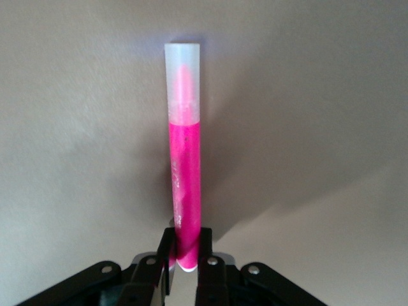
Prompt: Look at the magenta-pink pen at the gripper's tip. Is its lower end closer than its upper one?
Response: no

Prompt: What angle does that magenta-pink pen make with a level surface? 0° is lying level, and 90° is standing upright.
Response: 4°

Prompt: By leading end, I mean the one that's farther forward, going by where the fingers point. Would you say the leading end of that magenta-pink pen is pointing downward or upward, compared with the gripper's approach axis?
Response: down

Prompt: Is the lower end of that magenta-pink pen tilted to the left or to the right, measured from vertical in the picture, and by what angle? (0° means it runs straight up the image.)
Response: right by 2°

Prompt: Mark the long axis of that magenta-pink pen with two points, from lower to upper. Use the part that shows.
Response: 189,271 and 182,43

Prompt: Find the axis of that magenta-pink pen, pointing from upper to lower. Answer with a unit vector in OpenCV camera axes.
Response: x=0.00, y=0.93, z=0.37

